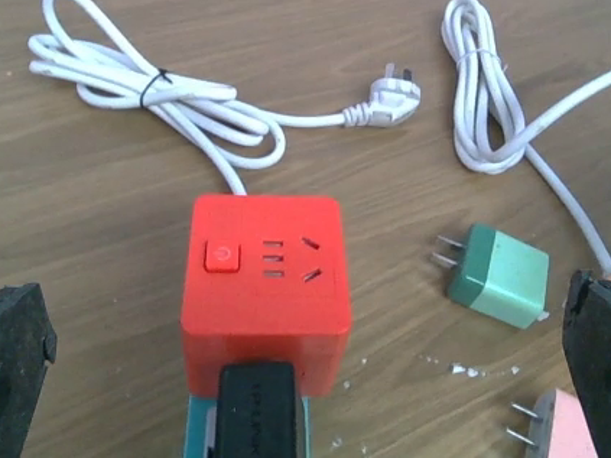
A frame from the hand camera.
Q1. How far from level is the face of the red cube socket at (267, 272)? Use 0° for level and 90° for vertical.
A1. 2 degrees

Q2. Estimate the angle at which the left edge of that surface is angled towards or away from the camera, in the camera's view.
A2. 3 degrees towards

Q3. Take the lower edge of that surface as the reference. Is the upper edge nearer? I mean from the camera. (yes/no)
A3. no

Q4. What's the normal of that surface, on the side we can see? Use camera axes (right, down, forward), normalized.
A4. (0.10, -0.55, -0.83)

